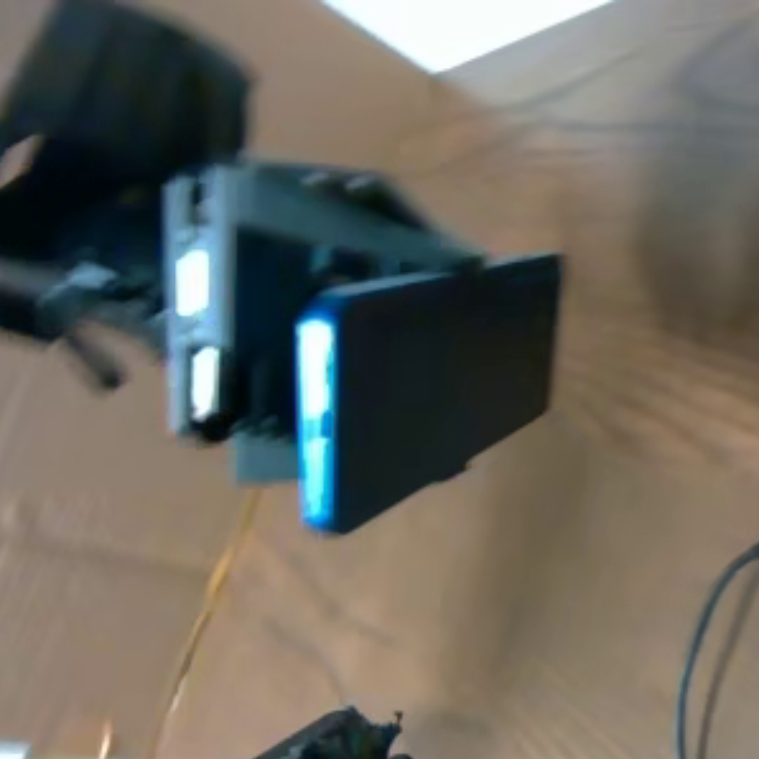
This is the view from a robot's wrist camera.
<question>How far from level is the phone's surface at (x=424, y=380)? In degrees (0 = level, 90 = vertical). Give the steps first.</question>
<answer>Normal (right, down, forward): (0.81, 0.18, -0.56)
Up: (-0.88, -0.35, -0.33)
Result: 54°.</answer>
